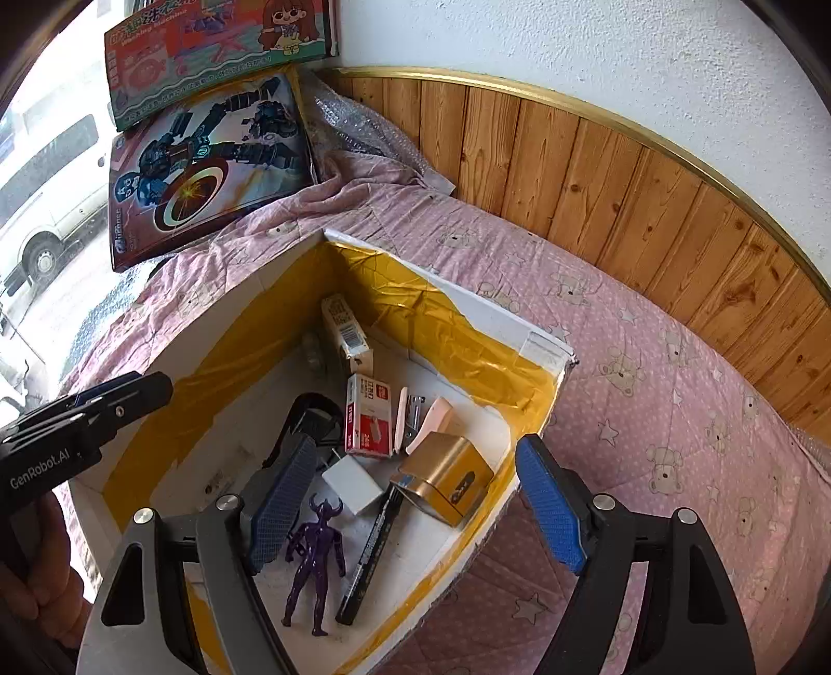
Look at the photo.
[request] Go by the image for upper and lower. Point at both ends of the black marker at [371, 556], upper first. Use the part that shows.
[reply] [399, 486] and [342, 624]
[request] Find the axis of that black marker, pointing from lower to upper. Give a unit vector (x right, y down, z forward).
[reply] x=0.33, y=-0.74, z=0.59
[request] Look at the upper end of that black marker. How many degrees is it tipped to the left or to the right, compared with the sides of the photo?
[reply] to the right by 22 degrees
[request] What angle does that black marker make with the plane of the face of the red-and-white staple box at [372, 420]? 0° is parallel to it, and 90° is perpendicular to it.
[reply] 13 degrees
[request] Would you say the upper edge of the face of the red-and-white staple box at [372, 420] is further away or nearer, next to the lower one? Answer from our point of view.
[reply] further away
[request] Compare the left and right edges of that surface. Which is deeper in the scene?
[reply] the right edge
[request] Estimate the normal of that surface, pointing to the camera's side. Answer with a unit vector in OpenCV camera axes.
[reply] x=0.69, y=-0.46, z=-0.56
